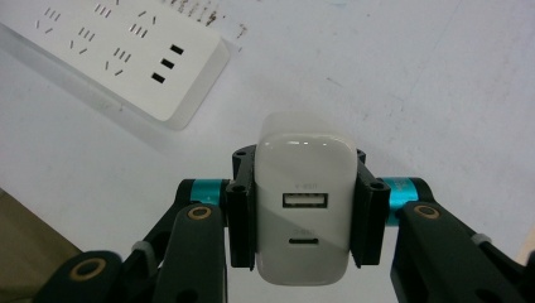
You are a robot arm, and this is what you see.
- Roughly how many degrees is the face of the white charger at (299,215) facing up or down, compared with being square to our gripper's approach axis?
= up by 4°
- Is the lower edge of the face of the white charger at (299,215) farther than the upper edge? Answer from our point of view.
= yep
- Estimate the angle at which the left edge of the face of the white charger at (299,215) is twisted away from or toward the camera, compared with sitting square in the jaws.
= 0°
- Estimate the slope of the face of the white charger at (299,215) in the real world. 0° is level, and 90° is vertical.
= 25°
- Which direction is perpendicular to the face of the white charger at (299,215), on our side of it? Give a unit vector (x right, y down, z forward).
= (0.00, 0.25, -0.97)
